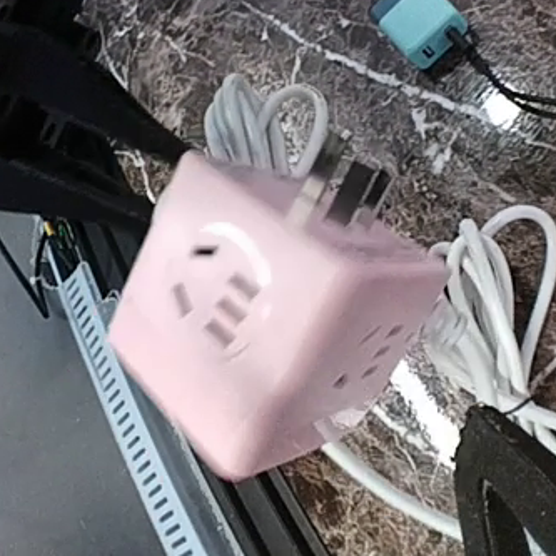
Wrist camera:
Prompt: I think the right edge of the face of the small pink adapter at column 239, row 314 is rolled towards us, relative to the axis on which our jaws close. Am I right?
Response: yes

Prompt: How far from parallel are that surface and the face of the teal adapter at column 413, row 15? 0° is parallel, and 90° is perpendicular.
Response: 4°

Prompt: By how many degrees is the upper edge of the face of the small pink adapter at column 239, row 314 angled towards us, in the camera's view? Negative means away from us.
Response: 3

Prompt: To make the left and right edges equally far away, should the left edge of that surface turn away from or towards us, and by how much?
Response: turn it 40° towards us

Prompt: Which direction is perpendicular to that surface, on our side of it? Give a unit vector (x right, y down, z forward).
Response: (-0.59, 0.00, -0.81)

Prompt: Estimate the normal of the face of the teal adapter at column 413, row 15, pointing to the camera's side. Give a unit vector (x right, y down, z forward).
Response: (-0.57, -0.06, -0.82)

